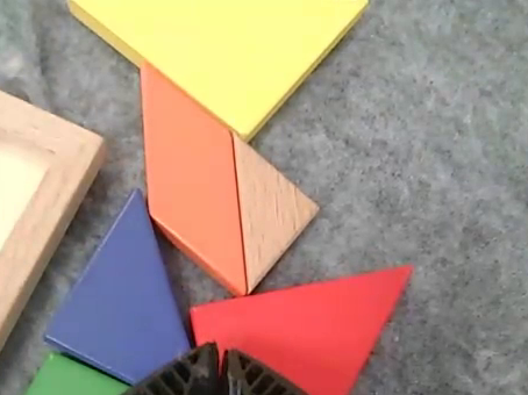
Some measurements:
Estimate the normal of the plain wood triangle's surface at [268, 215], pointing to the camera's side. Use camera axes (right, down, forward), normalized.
(0.25, -0.36, -0.90)
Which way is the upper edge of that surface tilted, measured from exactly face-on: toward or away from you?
Away from me.
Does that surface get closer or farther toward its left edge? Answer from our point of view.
Closer.
